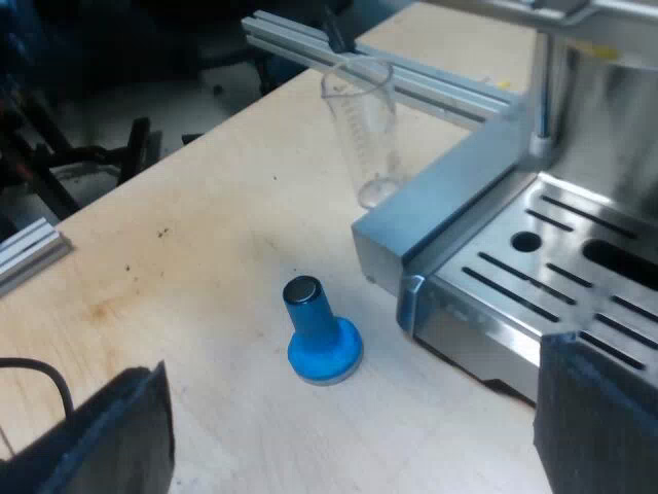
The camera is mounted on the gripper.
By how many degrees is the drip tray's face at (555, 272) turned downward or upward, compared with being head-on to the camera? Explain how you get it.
Normal (right, down, forward): [-0.21, -0.69, -0.69]
Result: 41° up
